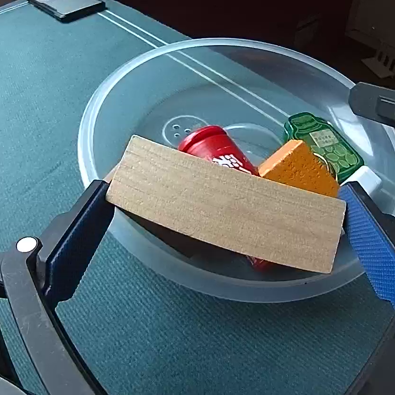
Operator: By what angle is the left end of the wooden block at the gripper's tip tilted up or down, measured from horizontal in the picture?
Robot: up by 18 degrees
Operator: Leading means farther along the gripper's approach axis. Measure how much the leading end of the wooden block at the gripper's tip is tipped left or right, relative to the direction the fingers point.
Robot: left by 74 degrees
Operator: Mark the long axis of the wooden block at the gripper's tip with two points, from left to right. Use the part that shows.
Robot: (117, 166) and (340, 240)
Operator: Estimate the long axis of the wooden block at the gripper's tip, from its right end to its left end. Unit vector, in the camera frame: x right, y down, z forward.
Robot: x=-0.92, y=-0.33, z=0.18
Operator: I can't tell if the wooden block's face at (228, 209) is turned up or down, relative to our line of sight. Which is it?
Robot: up
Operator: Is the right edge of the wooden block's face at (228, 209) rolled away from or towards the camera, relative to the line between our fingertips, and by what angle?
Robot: 0 degrees
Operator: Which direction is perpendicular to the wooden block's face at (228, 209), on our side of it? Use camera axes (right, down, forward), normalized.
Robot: x=-0.07, y=-0.31, z=-0.95
